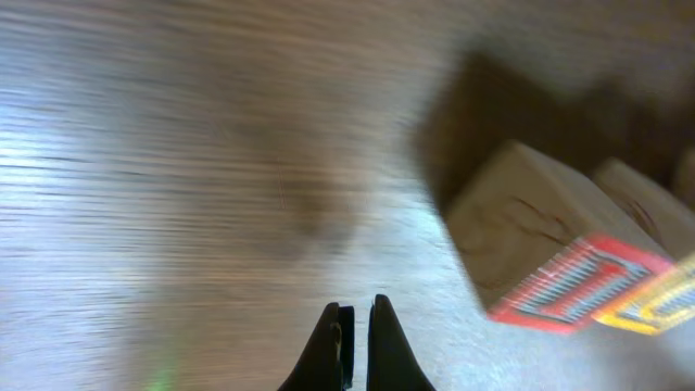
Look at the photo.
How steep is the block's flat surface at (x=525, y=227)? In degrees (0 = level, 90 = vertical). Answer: 86°.
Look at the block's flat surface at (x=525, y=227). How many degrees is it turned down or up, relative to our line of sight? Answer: 11° up.
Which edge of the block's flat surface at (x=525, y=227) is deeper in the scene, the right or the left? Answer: Left.
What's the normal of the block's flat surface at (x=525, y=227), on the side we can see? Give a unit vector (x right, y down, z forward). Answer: [-0.87, -0.21, -0.44]
